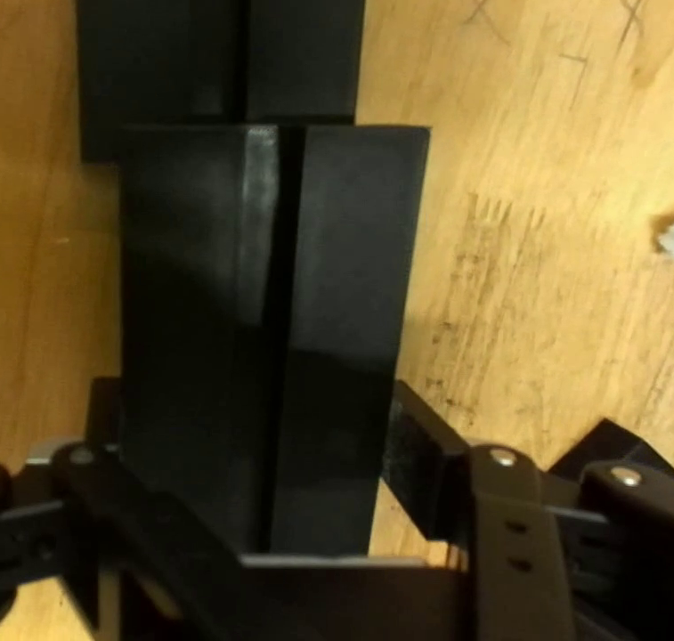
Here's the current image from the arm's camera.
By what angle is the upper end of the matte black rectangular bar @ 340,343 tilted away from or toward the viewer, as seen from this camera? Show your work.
Ends: upper 365,126; lower 315,560
Axis, lower to upper (right, down, forward): [0.10, -0.95, -0.28]
Result: toward the viewer by 20°
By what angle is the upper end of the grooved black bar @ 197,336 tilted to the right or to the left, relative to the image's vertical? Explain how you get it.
Ends: upper 190,125; lower 203,550
Result: to the left by 2°
